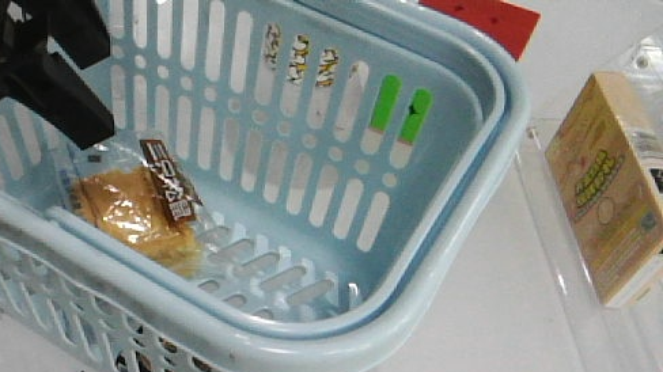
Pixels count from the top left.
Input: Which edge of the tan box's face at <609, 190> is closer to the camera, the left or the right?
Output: right
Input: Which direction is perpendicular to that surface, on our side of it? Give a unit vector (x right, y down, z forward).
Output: [-0.97, -0.06, -0.21]
